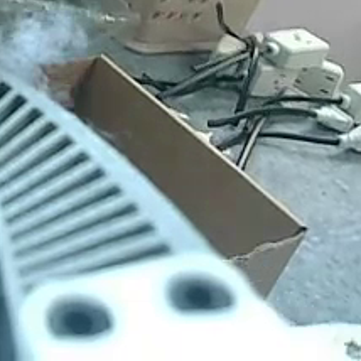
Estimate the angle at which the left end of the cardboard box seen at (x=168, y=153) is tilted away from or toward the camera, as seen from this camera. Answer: 26° away
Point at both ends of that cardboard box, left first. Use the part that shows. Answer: (x=60, y=55) and (x=291, y=265)
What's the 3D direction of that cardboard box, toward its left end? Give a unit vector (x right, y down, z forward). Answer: [-0.67, -0.63, 0.40]
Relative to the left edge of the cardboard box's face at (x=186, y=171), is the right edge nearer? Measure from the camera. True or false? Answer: true
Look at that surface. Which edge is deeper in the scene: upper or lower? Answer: lower
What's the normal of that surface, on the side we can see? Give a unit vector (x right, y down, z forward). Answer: [-0.60, 0.13, -0.79]
